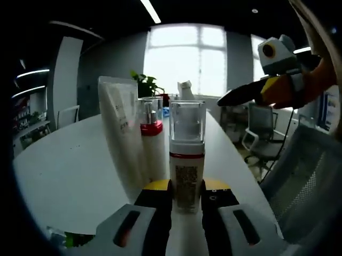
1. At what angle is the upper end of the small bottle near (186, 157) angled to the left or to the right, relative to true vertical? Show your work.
Ends: upper (185, 100); lower (187, 213)
Axis, lower to upper (right, down, forward): (-0.04, -0.99, -0.14)
Up: (0.00, -0.95, -0.30)
Result: Left by 4°.
